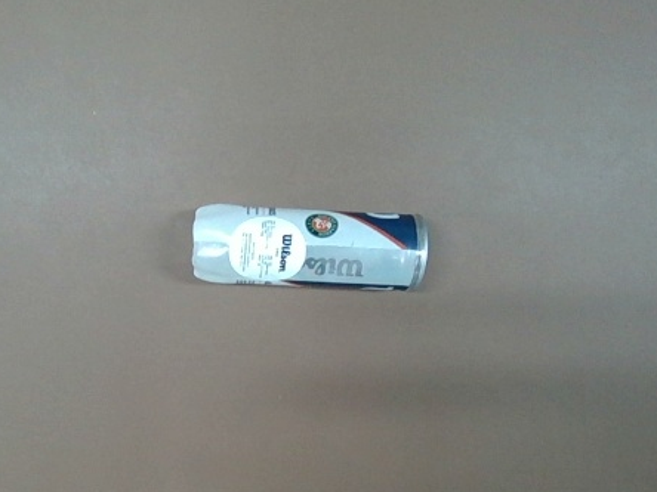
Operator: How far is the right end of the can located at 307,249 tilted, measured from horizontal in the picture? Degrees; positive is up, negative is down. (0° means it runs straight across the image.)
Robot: -3
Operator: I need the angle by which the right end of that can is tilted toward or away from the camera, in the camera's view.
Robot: 6 degrees away.
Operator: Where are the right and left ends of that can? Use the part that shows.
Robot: 427,256 and 192,243
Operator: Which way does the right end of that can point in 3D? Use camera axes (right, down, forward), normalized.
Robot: (0.99, 0.07, 0.14)
